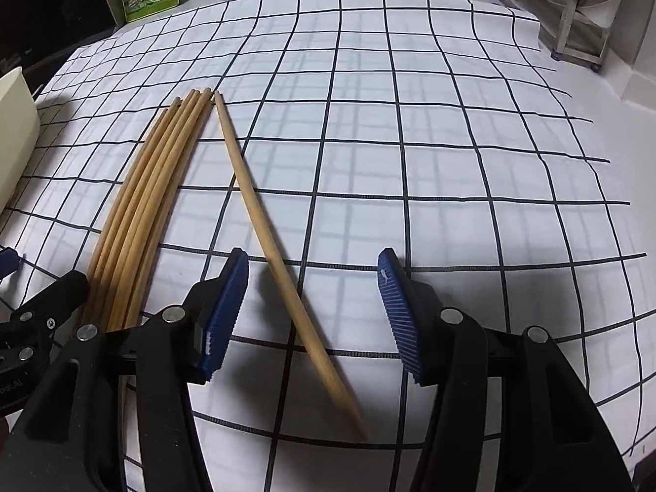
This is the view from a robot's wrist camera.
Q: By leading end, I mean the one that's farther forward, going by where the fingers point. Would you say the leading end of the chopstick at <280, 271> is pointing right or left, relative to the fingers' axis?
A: Left
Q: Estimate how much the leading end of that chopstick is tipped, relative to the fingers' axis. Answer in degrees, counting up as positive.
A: 35
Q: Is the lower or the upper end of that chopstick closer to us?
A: Lower
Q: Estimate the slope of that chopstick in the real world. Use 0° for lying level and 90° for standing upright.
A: 0°
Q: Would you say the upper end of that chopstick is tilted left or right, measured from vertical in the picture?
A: Left
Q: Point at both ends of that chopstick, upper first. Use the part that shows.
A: <213, 92> and <362, 440>
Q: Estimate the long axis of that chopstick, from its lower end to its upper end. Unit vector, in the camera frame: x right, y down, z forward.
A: (-0.43, -0.80, 0.42)
